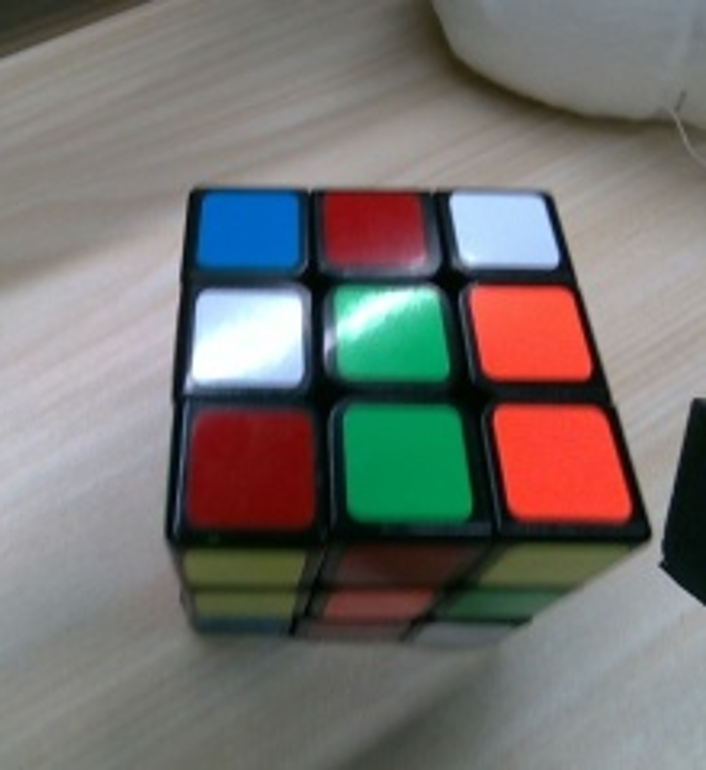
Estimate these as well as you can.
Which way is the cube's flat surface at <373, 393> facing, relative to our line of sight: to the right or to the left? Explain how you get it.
Normal (right, down, forward): x=0.12, y=-0.51, z=-0.85
Result: Right.
